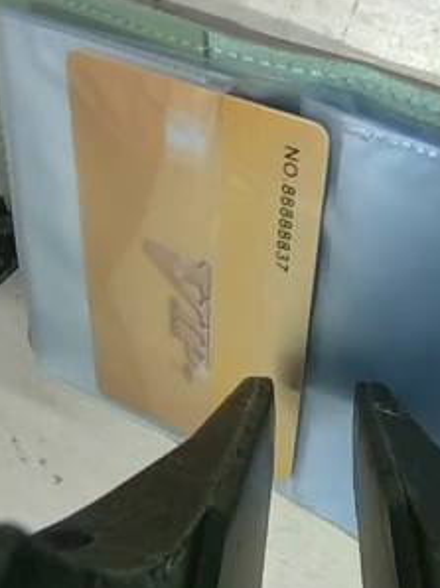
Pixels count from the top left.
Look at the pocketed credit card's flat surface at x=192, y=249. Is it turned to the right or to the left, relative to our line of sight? Left.
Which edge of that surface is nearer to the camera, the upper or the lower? Upper.
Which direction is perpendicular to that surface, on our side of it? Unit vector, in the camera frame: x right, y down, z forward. x=-0.59, y=0.44, z=-0.67
